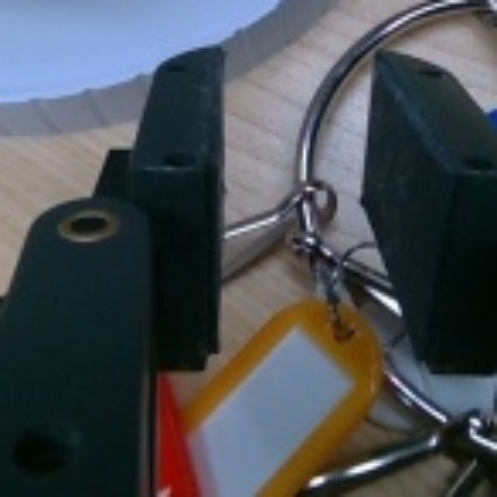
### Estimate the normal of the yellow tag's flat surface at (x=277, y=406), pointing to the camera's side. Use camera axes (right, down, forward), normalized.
[-0.29, -0.33, -0.90]

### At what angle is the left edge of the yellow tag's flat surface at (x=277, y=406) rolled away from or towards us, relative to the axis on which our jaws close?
18° away from us

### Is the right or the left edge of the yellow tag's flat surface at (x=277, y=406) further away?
the left edge

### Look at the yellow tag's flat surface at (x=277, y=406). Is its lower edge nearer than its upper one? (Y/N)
Y

